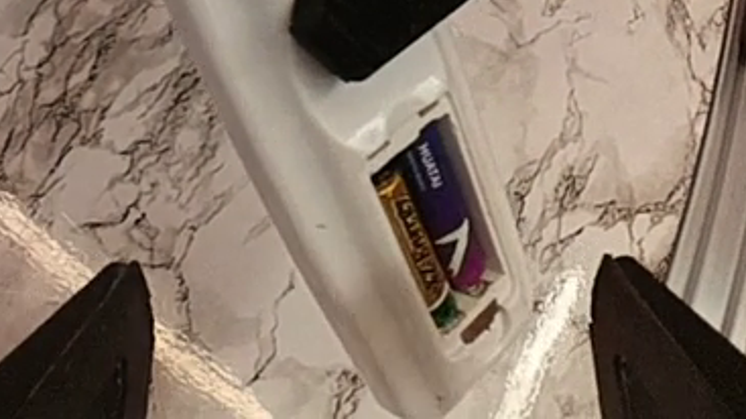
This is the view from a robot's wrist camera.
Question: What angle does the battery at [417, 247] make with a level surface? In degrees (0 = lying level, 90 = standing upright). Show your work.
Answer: Ends: lower [451, 326]; upper [383, 167]
Axis, upper to lower (right, down, forward): [0.33, 0.76, 0.55]
Up: [0.20, -0.32, -0.93]
Result: 44°

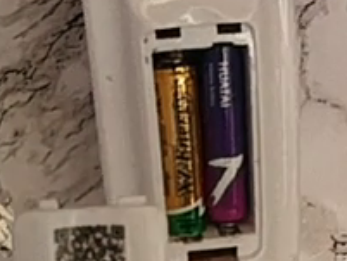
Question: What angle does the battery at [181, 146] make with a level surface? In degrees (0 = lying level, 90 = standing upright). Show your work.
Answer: Ends: upper [174, 53]; lower [186, 240]
Axis, lower to upper (right, down, forward): [-0.07, -0.98, -0.21]
Up: [0.27, -0.25, -0.93]
Result: 25°

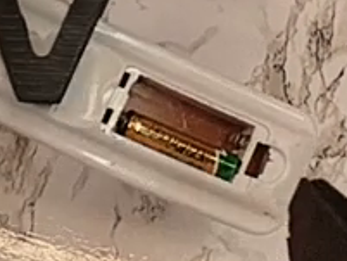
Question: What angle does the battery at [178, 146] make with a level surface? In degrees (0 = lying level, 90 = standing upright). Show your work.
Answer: Ends: right [237, 172]; left [119, 119]
Axis, left to right (right, down, forward): [0.89, 0.42, 0.16]
Up: [-0.14, -0.32, -0.94]
Result: 24°

